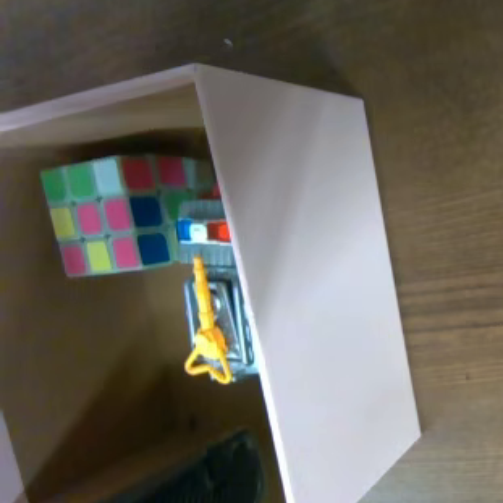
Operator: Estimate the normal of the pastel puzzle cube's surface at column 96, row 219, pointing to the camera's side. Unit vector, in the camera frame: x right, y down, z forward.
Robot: [-0.67, 0.18, -0.72]
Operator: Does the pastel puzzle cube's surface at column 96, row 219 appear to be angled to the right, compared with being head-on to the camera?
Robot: no
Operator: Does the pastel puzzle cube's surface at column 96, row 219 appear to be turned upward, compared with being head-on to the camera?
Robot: no
